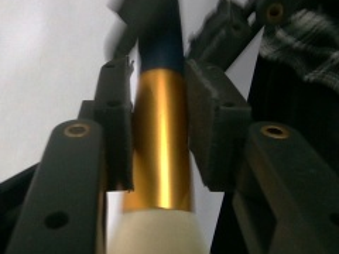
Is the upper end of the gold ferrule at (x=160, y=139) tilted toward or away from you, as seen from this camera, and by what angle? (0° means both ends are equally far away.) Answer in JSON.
{"direction": "away", "degrees": 10}

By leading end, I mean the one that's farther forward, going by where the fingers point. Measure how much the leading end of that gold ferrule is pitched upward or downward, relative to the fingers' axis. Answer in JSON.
{"direction": "up", "degrees": 58}

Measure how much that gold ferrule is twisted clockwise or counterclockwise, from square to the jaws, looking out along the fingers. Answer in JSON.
{"direction": "CCW", "degrees": 2}

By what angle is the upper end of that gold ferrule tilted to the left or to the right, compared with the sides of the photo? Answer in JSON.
{"direction": "left", "degrees": 2}

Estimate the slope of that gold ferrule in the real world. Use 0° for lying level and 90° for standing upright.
0°

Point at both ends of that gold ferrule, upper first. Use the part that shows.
(x=157, y=69) and (x=163, y=211)

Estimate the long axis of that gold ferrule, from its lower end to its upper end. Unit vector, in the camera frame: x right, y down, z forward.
[-0.05, -0.98, 0.21]

